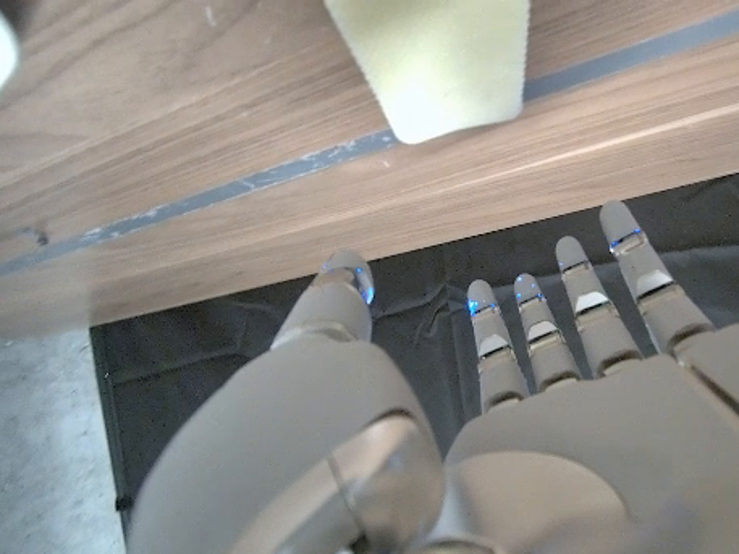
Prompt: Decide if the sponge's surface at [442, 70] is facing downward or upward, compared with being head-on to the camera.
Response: down

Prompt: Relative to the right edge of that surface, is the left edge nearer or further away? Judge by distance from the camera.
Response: nearer

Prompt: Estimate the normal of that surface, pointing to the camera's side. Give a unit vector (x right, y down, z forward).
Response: [0.09, 0.96, -0.27]

